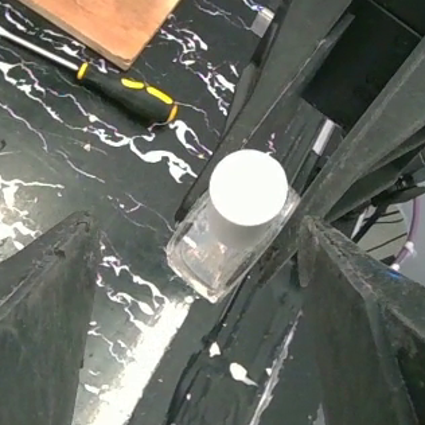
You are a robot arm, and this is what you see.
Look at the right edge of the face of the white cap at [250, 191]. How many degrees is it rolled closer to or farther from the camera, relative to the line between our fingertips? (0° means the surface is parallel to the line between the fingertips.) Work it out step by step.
Normal (right, down, forward): x=0.04, y=-0.13, z=-0.99
Line between the fingertips: x=1.00, y=0.00, z=0.02
Result: Farther by 1°.

